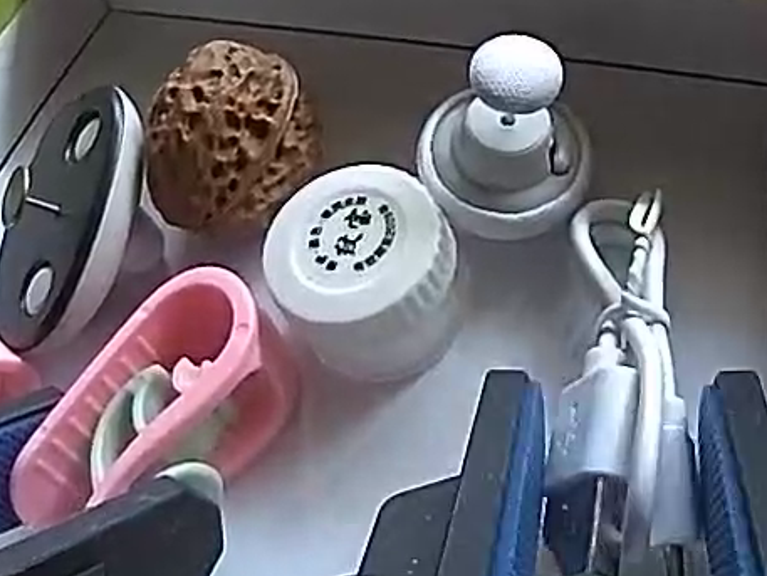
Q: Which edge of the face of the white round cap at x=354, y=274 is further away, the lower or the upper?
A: upper
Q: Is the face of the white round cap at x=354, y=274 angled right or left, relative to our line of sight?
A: left
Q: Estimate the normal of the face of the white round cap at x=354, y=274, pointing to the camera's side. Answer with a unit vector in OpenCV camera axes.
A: (-0.29, -0.49, -0.82)
